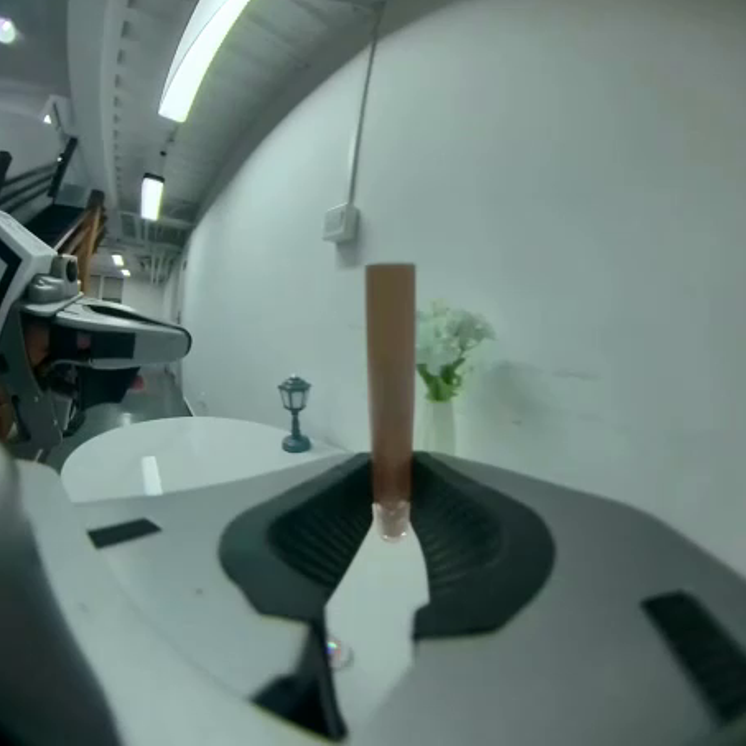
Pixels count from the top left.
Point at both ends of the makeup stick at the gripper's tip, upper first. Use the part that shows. column 391, row 264 and column 391, row 539
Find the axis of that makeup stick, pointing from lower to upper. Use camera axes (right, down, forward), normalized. (-0.02, -0.92, -0.40)
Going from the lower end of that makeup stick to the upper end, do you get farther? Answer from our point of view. no
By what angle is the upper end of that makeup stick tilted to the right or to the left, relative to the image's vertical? 0°
